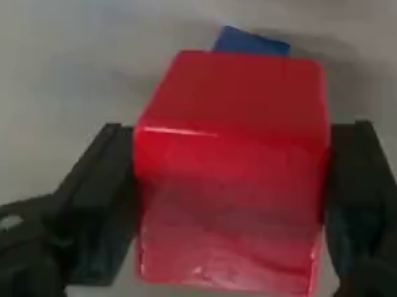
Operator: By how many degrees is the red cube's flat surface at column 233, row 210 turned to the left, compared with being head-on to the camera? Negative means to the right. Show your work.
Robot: Normal (right, down, forward): x=-0.19, y=0.52, z=-0.83
Result: 9
